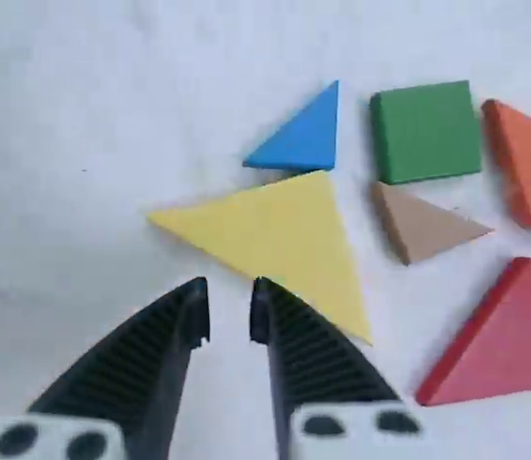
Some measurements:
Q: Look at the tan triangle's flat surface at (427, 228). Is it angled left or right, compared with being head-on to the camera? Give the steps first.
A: Normal (right, down, forward): (0.10, -0.04, -0.99)
Result: Right
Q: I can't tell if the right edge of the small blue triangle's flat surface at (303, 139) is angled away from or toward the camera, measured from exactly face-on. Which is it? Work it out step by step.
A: Normal (right, down, forward): (0.08, -0.08, -0.99)
Result: Away
